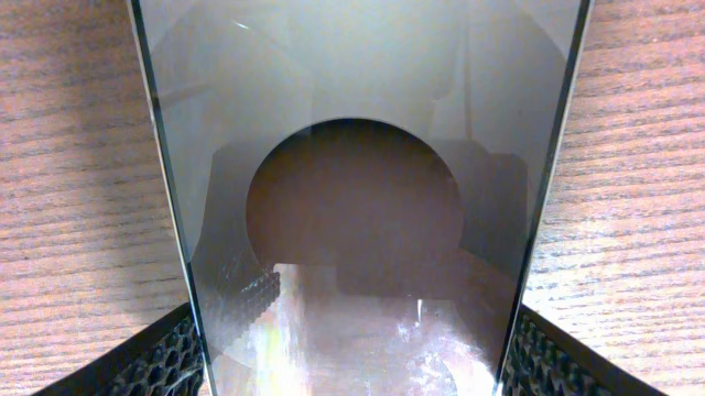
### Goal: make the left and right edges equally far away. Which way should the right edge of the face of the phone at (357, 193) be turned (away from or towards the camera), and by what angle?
0°

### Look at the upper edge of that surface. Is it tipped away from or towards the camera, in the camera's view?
Towards

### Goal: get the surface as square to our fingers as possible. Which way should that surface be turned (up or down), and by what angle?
Turn it down by 4°

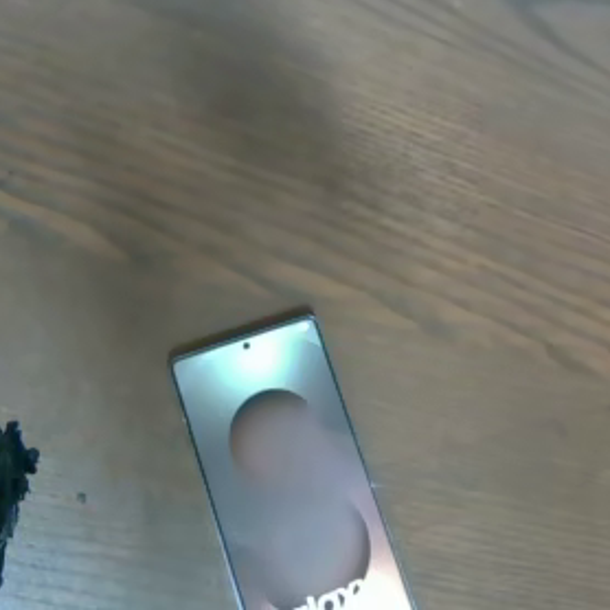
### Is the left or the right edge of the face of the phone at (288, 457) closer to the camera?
Left

